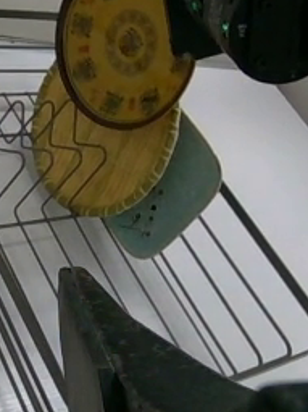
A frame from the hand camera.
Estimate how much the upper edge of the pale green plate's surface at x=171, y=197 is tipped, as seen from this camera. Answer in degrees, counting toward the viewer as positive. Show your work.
Normal (right, down, forward): (-0.64, 0.04, -0.77)
Result: 3
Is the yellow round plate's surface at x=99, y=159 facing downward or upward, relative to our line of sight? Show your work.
Normal (right, down, forward): (-0.59, -0.08, -0.80)
Result: Up.
